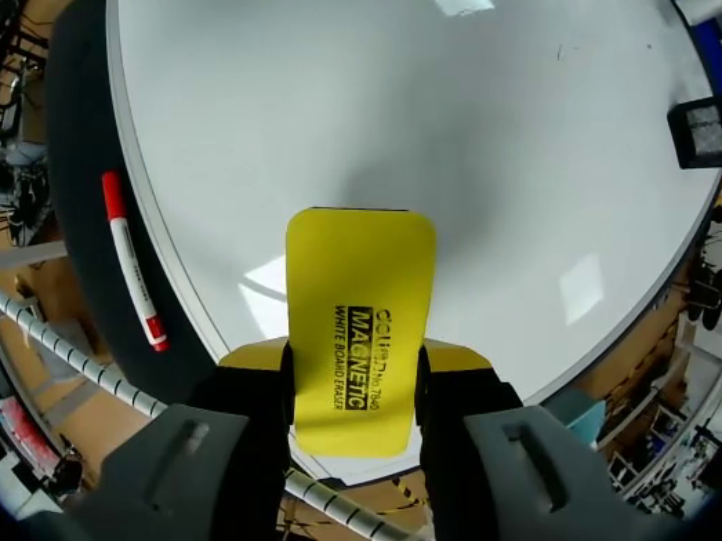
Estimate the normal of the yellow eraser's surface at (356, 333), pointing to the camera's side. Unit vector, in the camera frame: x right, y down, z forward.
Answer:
(0.02, 0.17, -0.99)
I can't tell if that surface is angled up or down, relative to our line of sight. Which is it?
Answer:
down
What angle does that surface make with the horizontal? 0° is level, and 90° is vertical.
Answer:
4°
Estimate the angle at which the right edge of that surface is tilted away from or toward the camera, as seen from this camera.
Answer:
0°
